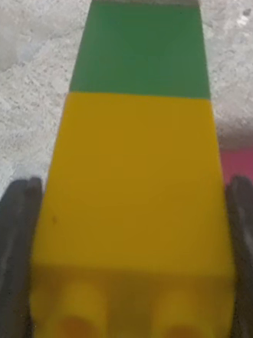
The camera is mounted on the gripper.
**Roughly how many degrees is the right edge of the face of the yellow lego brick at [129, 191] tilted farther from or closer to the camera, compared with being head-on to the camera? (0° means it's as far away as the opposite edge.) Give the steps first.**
Normal (right, down, forward): (0.03, -0.73, -0.68)
Result: 3° farther from the camera

